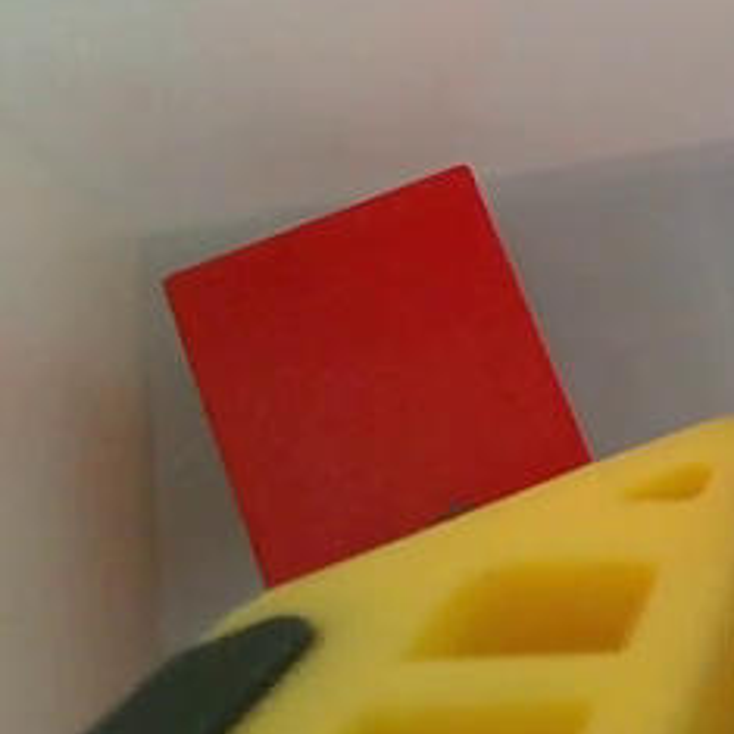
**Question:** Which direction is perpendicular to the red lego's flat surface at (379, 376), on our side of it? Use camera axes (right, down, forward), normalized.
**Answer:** [-0.12, -0.16, -0.98]

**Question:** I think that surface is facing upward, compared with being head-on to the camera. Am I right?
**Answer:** Yep

